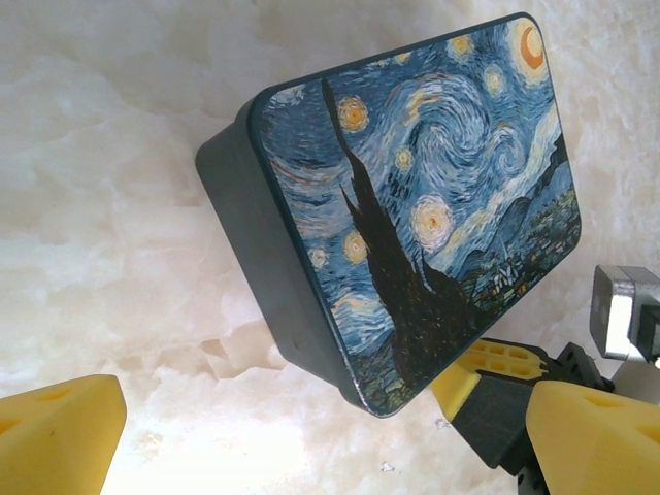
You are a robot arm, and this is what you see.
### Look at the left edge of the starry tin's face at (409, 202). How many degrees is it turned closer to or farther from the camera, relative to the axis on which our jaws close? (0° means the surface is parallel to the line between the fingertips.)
closer to the camera by 31 deg

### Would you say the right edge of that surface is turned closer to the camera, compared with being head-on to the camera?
no

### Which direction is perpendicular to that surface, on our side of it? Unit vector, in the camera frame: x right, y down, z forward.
[0.53, 0.02, -0.85]

